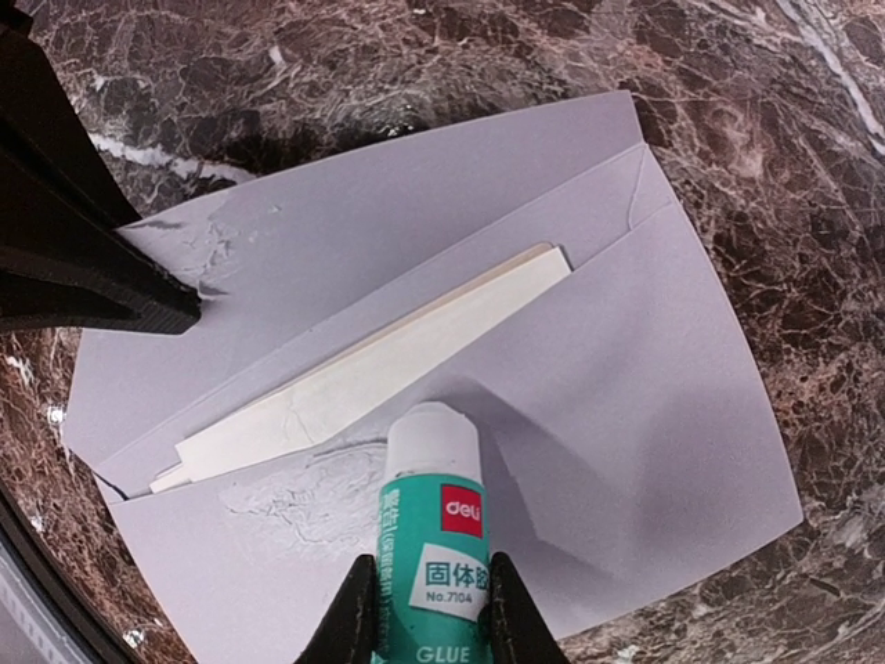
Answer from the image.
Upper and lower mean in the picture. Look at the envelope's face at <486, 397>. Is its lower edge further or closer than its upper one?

further

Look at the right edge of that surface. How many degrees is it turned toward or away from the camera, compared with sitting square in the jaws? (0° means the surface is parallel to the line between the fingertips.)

12° toward

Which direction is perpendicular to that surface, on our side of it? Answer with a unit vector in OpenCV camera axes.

x=-0.19, y=0.08, z=-0.98

